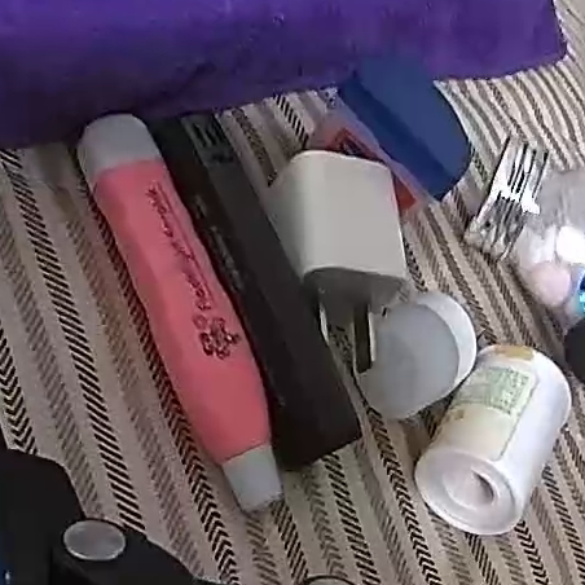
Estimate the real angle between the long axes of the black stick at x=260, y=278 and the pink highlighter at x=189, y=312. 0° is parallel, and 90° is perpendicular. 1°
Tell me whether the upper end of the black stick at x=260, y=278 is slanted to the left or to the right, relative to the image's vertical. left
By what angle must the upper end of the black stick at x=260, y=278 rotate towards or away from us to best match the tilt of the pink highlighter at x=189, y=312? 0°
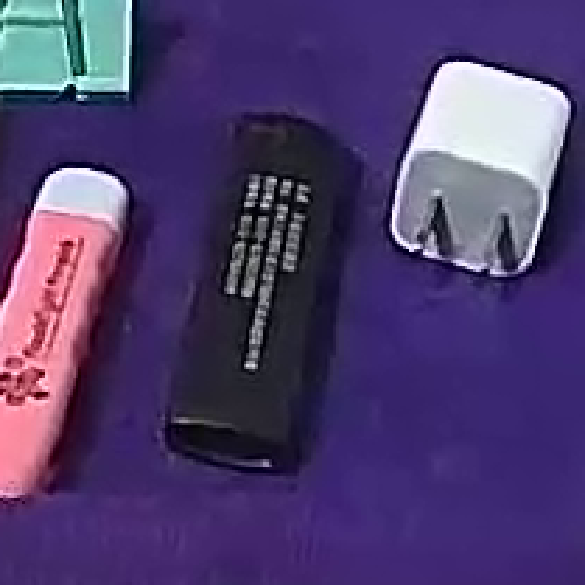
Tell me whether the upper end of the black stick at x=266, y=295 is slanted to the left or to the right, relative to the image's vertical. right
